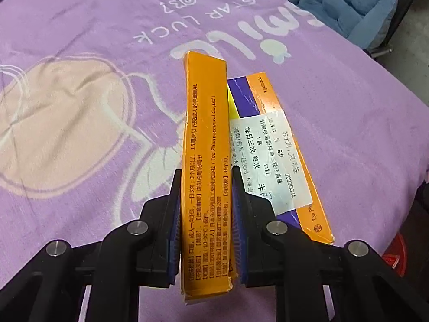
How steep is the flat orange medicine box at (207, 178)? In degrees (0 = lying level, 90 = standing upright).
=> 19 degrees
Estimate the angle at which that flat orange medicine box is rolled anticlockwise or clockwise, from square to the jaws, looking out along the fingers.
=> 0 degrees
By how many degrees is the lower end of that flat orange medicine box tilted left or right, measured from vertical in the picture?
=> 0 degrees
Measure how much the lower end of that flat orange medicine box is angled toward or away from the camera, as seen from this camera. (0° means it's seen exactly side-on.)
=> toward the camera by 8 degrees
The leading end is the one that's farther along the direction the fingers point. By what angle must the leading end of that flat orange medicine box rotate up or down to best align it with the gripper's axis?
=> turn it down by 54 degrees
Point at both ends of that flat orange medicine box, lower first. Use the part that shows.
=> (208, 302) and (206, 52)
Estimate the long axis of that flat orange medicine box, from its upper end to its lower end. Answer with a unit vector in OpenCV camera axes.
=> (0.01, 0.98, -0.17)
